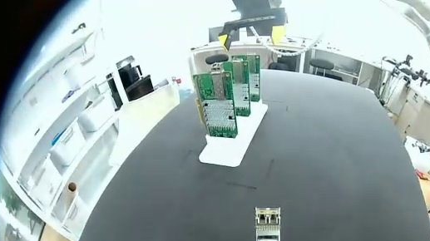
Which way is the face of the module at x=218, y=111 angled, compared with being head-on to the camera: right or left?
Left.

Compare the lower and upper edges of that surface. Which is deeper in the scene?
The lower edge.

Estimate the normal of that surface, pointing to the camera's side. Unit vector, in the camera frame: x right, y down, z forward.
x=-0.36, y=0.49, z=-0.79

